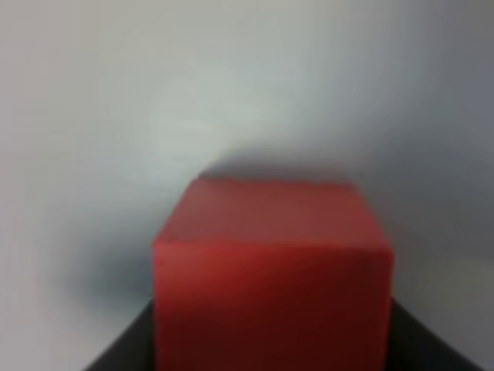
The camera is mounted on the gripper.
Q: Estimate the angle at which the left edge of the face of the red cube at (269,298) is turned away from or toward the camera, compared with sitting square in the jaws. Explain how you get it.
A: Normal (right, down, forward): x=-0.06, y=0.27, z=-0.96
Line between the fingertips: x=1.00, y=-0.01, z=0.00
Result: 4° away.
